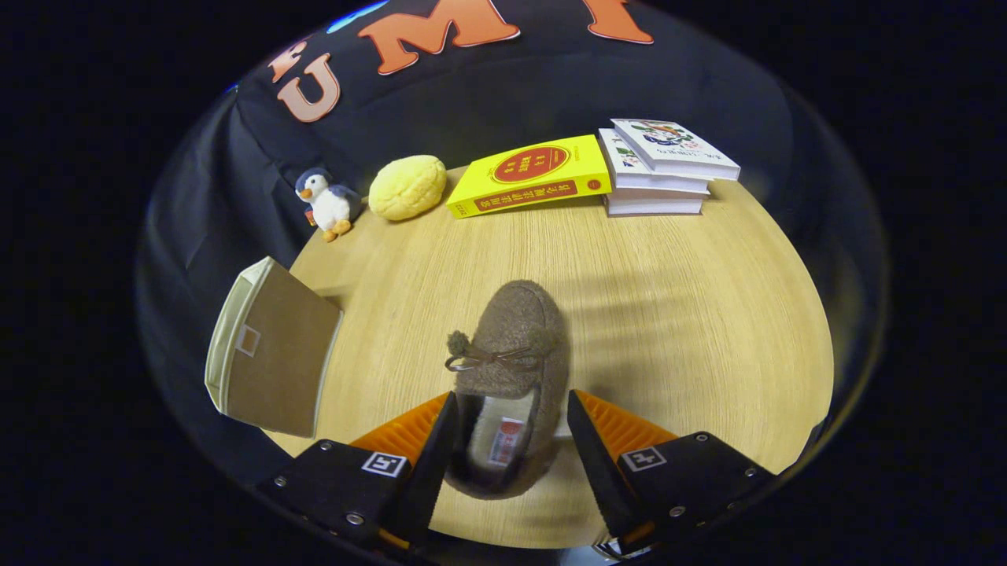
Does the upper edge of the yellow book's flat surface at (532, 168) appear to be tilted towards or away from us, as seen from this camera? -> away from us
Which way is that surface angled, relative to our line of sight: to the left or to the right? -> to the left
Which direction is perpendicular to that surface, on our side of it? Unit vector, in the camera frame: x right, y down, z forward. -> x=-0.41, y=-0.53, z=-0.74
